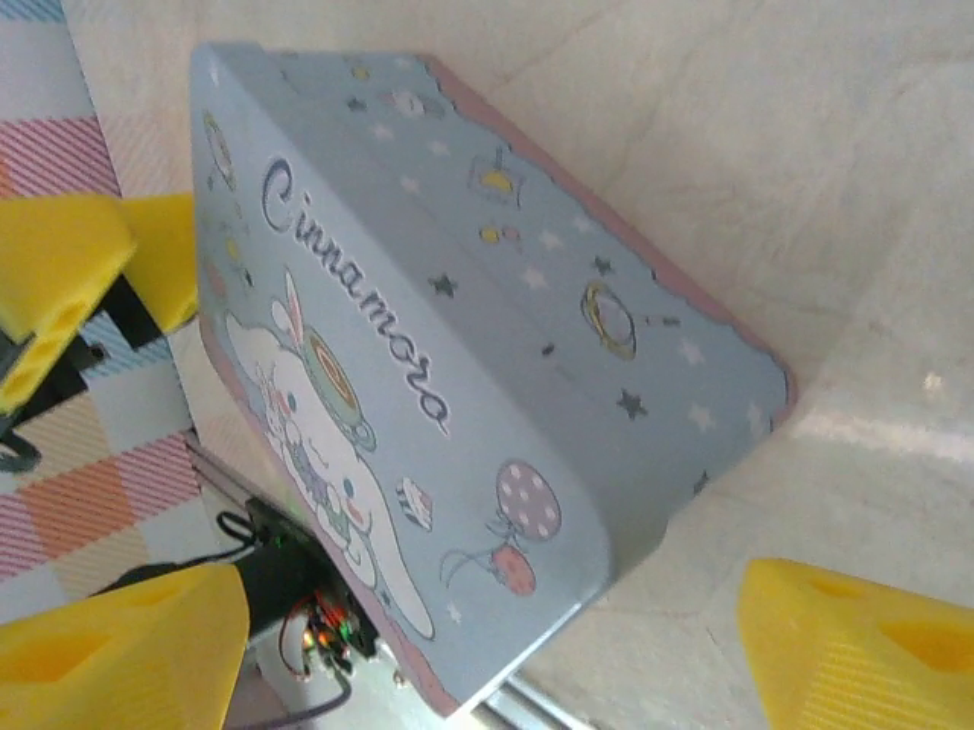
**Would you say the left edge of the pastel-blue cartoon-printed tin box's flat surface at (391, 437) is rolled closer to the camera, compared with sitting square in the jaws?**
no

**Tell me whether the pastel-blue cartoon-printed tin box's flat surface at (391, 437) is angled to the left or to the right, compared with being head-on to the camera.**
left

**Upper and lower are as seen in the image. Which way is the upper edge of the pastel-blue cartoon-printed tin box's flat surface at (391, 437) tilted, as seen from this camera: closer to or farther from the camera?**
closer

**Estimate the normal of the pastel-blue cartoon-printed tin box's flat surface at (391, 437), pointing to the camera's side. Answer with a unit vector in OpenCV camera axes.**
(-0.72, 0.29, -0.63)

